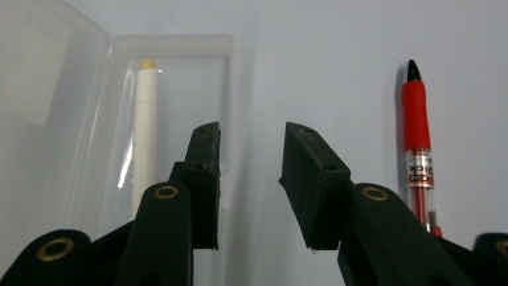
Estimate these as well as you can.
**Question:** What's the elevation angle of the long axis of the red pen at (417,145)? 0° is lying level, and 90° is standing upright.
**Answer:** 1 degree

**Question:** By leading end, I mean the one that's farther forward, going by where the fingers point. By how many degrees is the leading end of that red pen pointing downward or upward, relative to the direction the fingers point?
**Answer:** upward by 54 degrees

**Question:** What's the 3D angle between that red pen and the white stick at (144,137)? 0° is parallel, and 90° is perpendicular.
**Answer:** 10 degrees

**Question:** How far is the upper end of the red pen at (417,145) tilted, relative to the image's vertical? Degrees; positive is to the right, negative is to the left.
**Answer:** -4

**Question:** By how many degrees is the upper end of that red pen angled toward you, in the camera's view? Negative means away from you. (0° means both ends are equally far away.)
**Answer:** -18

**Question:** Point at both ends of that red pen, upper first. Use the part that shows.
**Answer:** (410,60) and (423,234)

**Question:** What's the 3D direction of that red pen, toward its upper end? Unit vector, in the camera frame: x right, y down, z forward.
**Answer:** (0.11, -0.96, 0.27)

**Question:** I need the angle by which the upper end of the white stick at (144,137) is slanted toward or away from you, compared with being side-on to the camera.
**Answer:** away from me by 18 degrees

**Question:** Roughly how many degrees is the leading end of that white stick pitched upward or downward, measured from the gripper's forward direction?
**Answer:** upward by 54 degrees

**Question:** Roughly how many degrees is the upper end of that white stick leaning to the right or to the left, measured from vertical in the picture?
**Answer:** to the right by 3 degrees

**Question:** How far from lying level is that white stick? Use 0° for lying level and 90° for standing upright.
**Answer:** 1 degree

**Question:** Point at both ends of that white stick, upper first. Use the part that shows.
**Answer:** (148,59) and (140,217)

